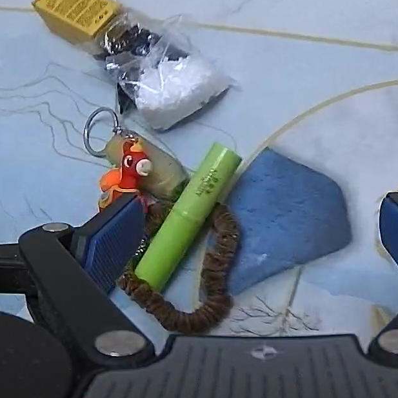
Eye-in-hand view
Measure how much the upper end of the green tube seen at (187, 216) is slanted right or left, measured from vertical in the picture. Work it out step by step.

Ends: upper (227, 148); lower (147, 285)
Result: 30° right

